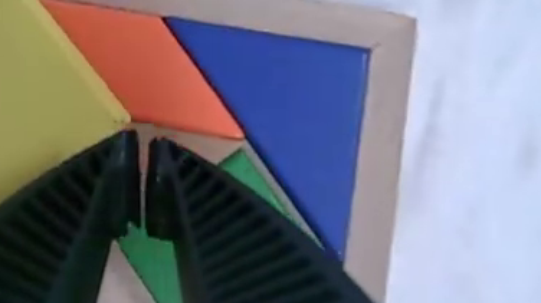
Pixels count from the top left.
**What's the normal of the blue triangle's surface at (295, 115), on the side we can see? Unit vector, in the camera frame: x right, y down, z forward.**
[0.13, 0.04, -0.99]

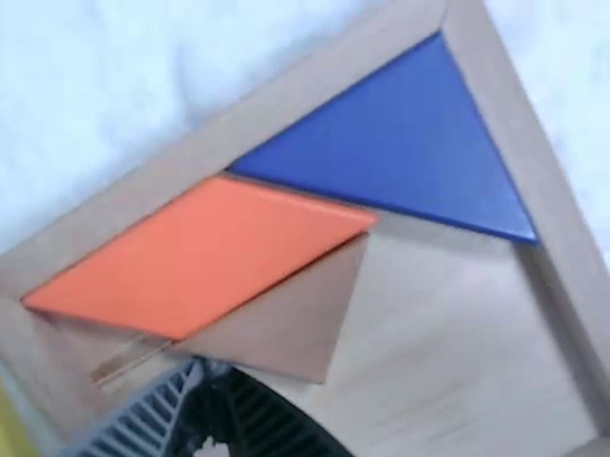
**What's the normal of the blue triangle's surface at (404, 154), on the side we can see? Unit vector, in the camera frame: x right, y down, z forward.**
[0.14, 0.16, -0.98]

